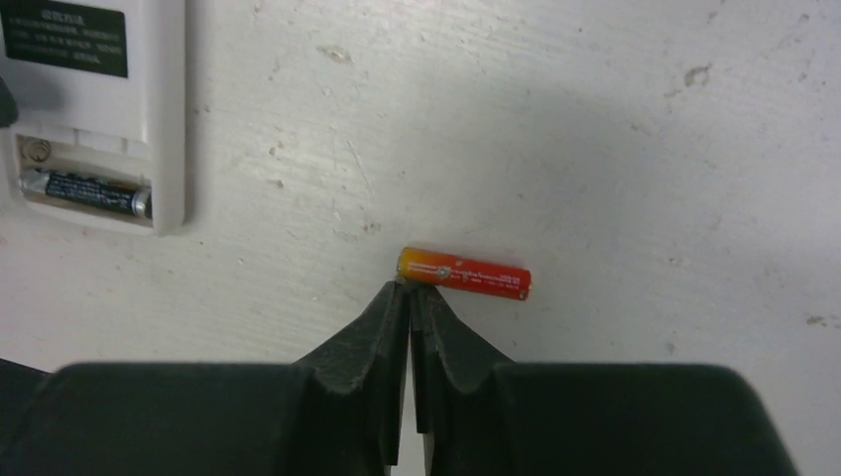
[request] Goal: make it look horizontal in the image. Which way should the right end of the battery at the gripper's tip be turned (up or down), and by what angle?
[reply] turn it up by 12°
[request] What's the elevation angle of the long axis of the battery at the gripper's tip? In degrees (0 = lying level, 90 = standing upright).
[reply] 2°
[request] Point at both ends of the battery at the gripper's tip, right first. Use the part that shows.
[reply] (530, 287) and (398, 260)
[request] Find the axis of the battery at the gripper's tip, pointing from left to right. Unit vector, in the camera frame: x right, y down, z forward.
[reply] (0.98, 0.20, -0.08)
